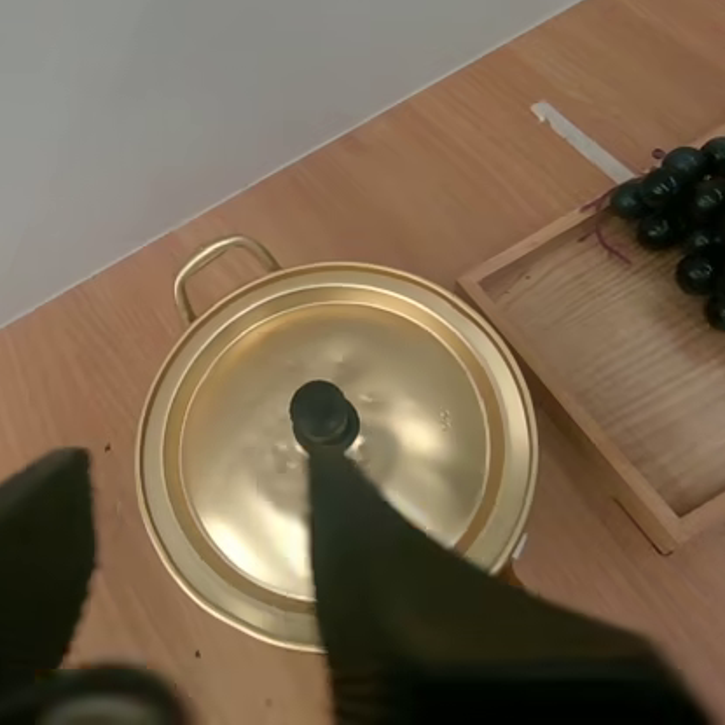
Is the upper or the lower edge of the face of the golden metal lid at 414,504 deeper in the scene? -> upper
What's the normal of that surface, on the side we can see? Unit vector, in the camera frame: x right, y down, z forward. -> x=-0.10, y=-0.43, z=-0.90
